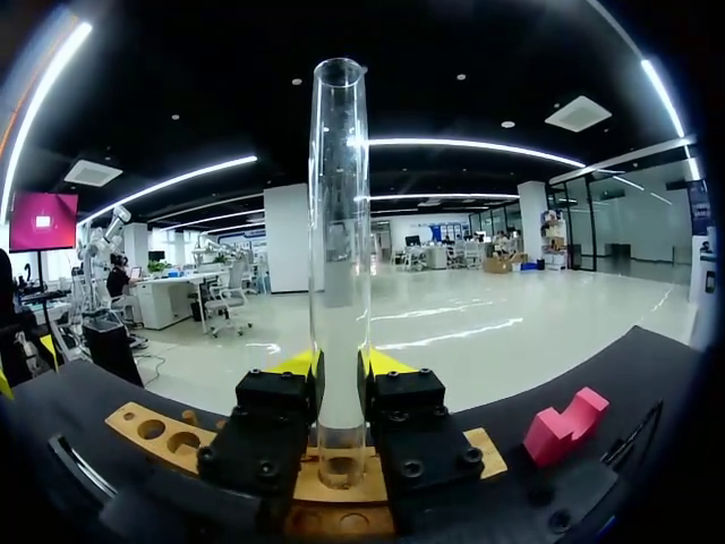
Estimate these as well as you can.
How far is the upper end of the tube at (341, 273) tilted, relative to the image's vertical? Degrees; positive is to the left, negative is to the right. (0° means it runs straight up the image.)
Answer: 0
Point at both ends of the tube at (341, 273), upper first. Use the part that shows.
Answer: (341, 58) and (344, 487)
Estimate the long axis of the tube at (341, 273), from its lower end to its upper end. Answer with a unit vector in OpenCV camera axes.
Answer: (0.00, -1.00, -0.03)
